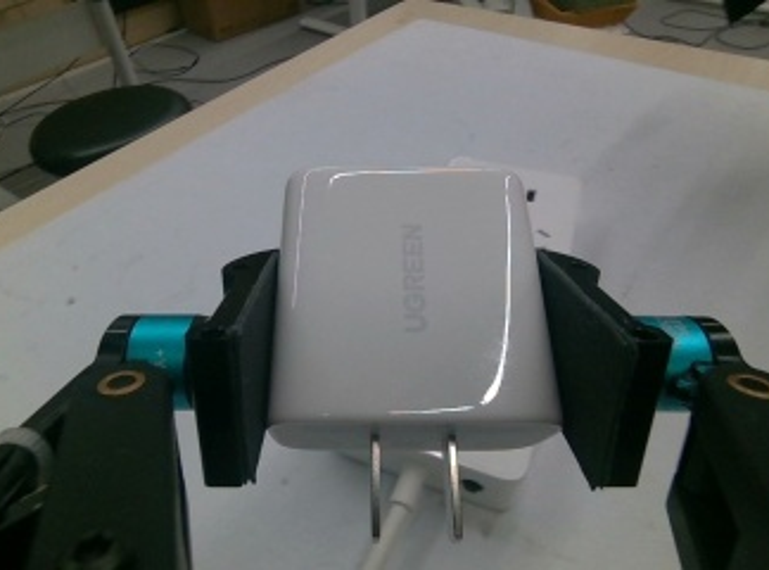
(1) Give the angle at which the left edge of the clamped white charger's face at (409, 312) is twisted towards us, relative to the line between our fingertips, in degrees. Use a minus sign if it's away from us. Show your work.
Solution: Normal (right, down, forward): x=0.02, y=-0.44, z=-0.90
Line between the fingertips: x=1.00, y=0.01, z=0.05
Result: -1
